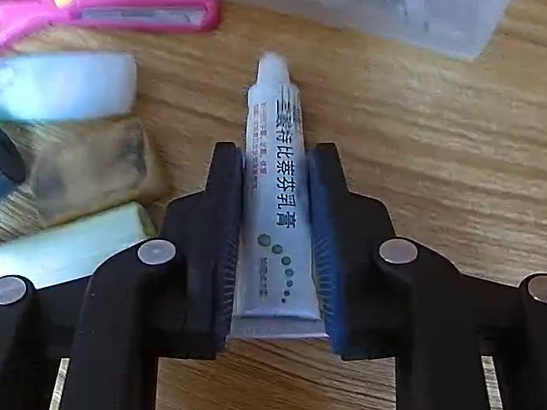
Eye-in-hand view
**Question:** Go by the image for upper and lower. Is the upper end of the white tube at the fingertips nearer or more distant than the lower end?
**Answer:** more distant

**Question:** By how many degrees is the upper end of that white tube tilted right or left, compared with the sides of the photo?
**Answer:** 0°

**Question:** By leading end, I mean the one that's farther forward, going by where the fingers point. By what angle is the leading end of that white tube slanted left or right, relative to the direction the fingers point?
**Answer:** 0°

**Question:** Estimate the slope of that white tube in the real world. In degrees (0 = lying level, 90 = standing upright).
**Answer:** 20°

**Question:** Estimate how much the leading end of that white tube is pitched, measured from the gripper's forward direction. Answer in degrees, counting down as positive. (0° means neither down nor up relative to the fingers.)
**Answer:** -19

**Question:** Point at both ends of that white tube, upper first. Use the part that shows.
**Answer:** (274, 53) and (274, 321)

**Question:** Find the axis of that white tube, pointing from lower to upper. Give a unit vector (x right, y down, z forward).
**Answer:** x=0.00, y=-0.80, z=0.60

